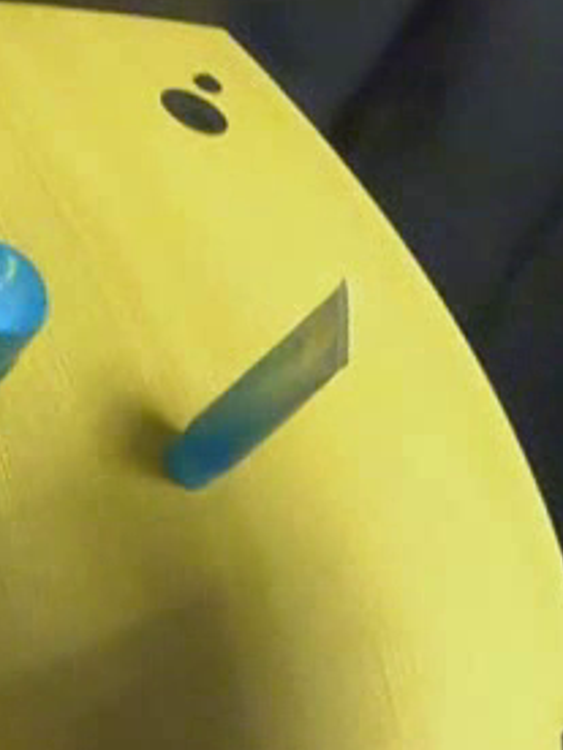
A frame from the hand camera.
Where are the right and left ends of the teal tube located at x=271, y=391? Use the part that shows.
x=363, y=298 and x=170, y=481
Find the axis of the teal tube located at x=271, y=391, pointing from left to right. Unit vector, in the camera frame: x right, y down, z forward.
x=0.56, y=-0.54, z=-0.63
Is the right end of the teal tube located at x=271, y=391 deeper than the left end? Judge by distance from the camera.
No.
